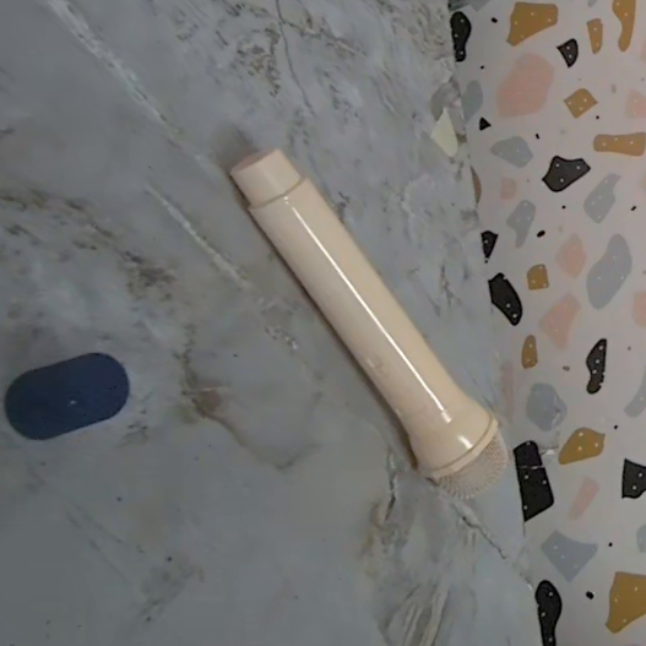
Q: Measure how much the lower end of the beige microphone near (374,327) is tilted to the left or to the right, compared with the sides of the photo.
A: 35 deg right
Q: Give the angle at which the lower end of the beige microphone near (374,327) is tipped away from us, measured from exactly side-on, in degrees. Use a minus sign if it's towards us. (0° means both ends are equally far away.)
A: 19
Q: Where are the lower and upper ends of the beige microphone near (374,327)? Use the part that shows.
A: (488,488) and (252,155)
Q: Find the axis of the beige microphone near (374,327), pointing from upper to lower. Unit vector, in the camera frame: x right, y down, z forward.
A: (0.54, 0.79, 0.29)
